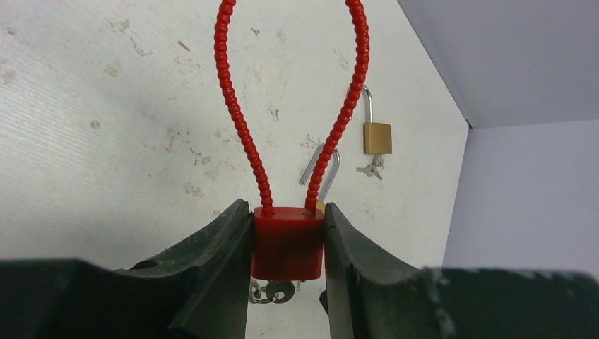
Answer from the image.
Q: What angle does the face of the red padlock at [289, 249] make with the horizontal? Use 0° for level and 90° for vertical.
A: 36 deg
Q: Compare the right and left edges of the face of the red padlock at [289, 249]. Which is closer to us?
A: left
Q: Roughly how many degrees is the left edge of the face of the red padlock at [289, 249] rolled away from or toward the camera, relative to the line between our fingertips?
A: toward by 11 deg
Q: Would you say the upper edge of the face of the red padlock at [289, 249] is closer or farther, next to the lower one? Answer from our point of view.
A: closer
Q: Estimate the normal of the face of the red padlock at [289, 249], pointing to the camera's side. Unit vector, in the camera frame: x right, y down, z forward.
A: [0.18, 0.27, -0.95]
